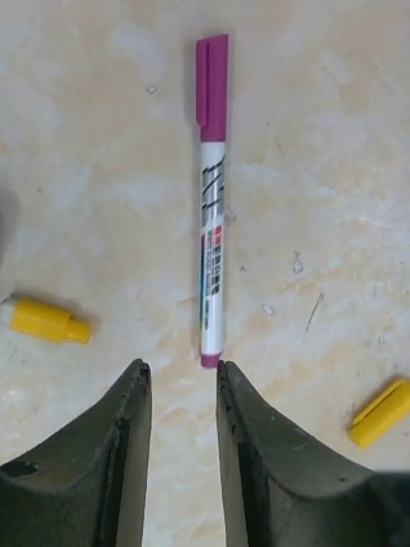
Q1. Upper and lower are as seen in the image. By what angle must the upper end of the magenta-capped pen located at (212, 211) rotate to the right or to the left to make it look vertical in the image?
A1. 0°

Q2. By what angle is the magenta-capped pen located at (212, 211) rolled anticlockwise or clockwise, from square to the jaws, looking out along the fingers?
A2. 0°

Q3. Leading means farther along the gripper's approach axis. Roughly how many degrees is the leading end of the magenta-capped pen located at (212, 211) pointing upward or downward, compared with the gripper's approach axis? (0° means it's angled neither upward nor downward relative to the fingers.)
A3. upward by 56°

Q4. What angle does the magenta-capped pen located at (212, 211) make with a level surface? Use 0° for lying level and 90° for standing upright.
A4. 0°

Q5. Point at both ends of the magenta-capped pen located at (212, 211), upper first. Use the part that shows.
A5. (212, 35) and (211, 368)

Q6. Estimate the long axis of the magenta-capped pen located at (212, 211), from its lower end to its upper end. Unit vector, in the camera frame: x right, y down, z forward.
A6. (0.00, -0.98, -0.21)

